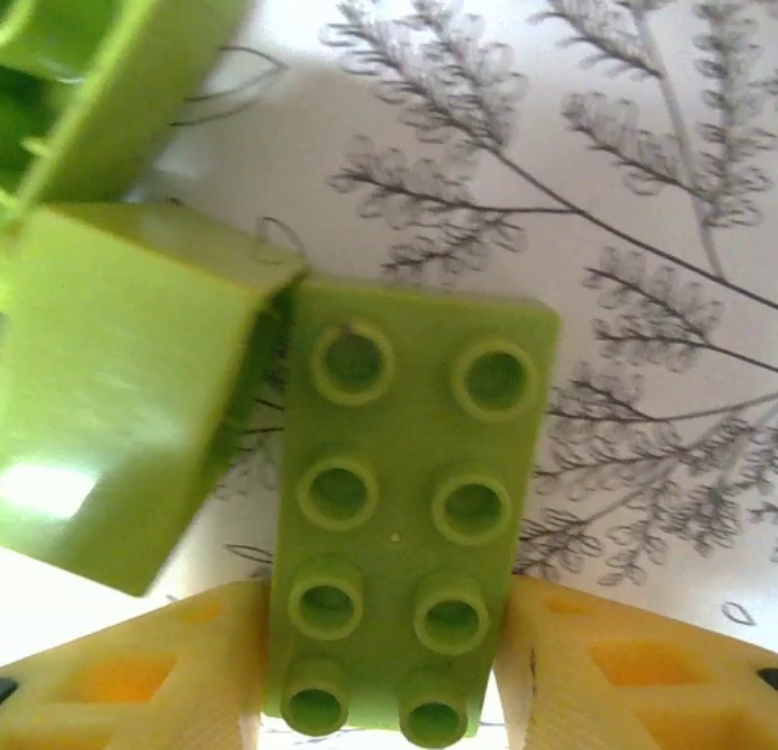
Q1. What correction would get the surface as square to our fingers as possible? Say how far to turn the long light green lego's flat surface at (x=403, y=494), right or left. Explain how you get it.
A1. Normal (right, down, forward): [0.01, 0.28, -0.96]
Fingers: [-0.03, -0.42, 0.91]
Result: Turn it right by 1 degree.

